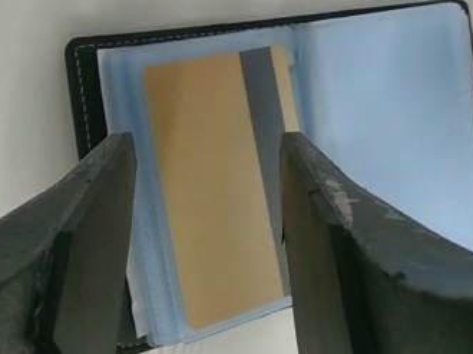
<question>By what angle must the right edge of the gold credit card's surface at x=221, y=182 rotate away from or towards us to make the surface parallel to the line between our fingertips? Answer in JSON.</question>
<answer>{"turn": "towards", "degrees": 21}</answer>
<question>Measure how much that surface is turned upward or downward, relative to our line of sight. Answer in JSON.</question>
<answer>{"direction": "down", "degrees": 5}</answer>
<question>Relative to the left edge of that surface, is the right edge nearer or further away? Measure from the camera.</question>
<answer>Further away</answer>
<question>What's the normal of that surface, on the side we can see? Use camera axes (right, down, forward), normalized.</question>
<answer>(0.40, 0.08, -0.91)</answer>
